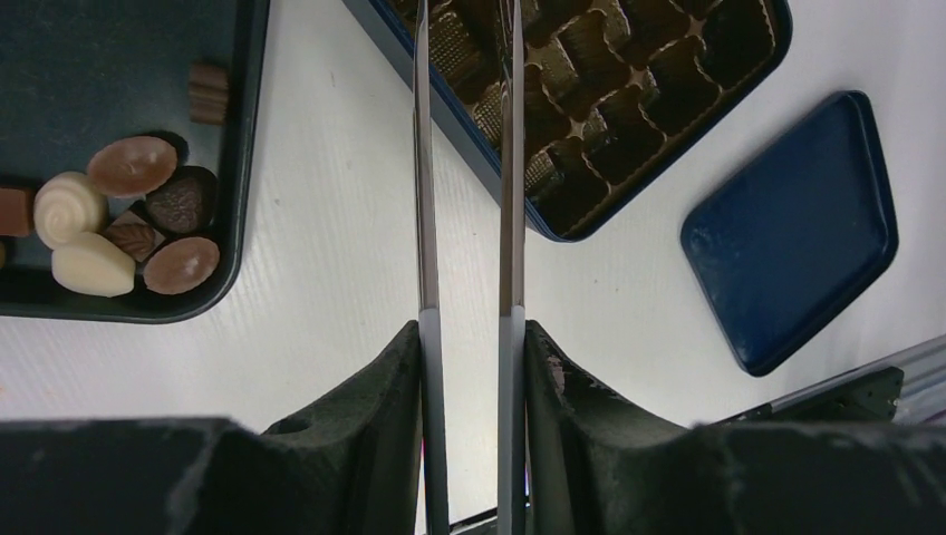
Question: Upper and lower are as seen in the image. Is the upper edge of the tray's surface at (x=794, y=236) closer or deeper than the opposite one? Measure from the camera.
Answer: closer

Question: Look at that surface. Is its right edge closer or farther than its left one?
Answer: farther

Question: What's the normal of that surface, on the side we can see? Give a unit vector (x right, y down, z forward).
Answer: [0.32, 0.30, -0.90]

